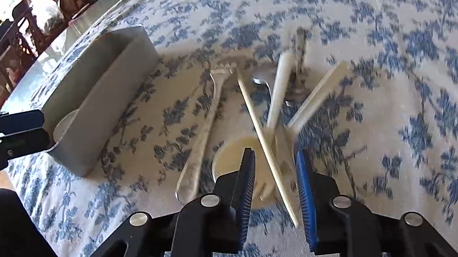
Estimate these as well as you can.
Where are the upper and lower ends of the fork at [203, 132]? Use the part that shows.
[228, 61] and [183, 204]
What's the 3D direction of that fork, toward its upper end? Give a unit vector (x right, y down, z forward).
(0.22, -0.83, 0.51)
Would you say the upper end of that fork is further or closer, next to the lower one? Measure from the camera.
Further
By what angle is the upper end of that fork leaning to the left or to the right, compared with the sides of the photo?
Right by 17°
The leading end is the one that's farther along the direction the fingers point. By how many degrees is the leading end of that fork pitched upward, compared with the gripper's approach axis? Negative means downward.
35
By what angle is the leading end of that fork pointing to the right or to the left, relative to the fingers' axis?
Right by 7°
